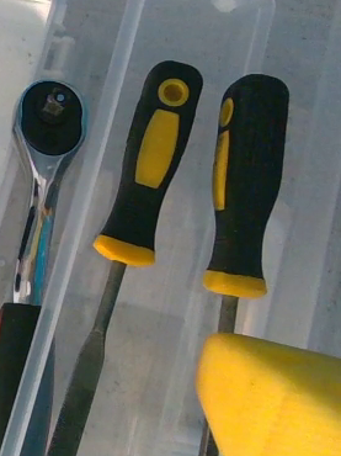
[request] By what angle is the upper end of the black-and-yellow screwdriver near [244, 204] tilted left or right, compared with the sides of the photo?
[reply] right by 7 deg
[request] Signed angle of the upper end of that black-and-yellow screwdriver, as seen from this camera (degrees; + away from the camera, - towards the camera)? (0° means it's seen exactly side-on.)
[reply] 10
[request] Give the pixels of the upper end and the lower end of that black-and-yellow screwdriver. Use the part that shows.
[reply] [259, 74] and [227, 334]
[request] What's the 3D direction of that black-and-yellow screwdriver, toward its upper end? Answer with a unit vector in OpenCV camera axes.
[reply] x=0.15, y=-0.98, z=0.11
